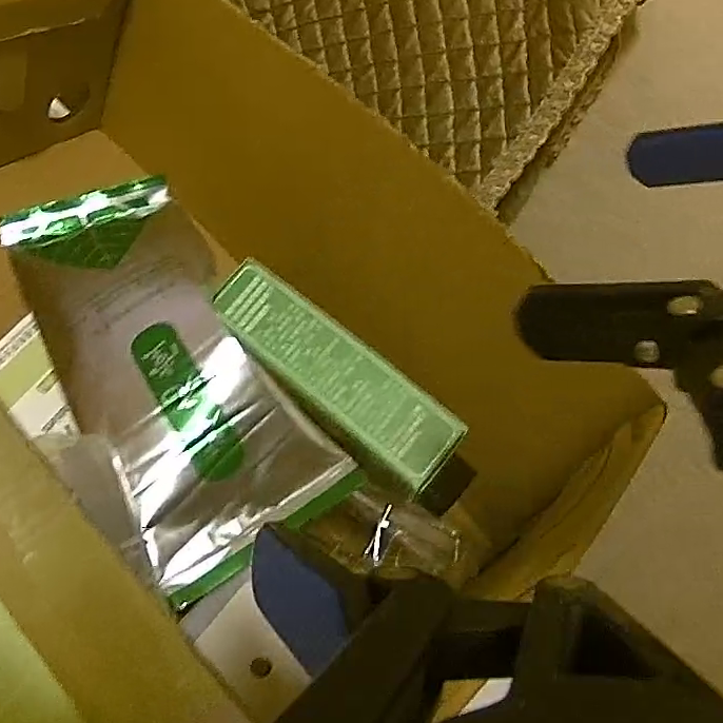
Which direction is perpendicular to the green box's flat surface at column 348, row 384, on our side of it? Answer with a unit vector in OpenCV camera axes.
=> [0.08, -0.38, -0.92]
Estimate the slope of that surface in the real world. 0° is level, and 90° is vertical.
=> 27 degrees
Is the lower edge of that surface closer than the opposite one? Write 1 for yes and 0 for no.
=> 1
